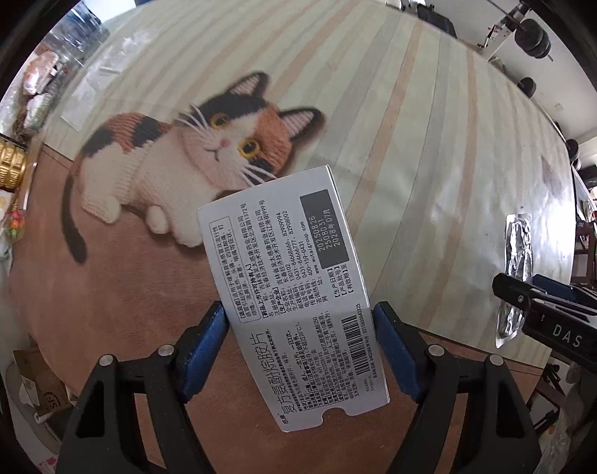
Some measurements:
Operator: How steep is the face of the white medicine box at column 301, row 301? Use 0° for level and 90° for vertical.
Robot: 3°
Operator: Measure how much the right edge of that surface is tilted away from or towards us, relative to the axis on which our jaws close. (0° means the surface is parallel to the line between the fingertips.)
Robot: 1° towards us
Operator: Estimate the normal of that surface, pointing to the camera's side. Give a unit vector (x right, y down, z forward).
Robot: [-0.01, -0.02, -1.00]
